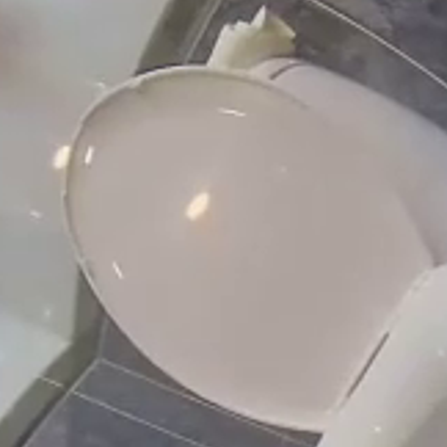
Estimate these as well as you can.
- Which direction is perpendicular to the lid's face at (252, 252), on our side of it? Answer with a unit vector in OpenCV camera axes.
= (-0.58, 0.14, -0.80)
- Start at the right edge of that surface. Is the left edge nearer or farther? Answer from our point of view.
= farther
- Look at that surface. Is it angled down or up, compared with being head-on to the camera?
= down
